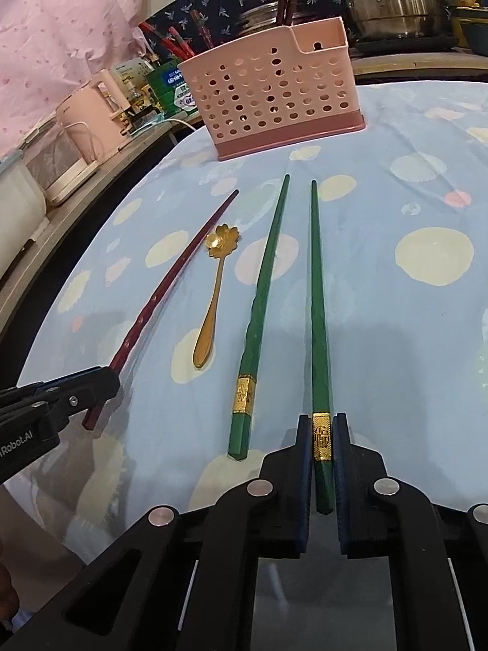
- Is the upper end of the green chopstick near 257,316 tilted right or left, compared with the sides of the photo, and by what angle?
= right by 10 degrees
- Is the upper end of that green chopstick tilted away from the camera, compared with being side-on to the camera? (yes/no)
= yes
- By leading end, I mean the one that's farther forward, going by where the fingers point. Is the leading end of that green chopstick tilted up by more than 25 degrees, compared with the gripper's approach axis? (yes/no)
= yes
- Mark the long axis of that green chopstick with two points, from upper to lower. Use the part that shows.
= 288,174 and 236,459
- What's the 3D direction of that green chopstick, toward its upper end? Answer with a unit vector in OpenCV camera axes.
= x=0.16, y=-0.80, z=0.57
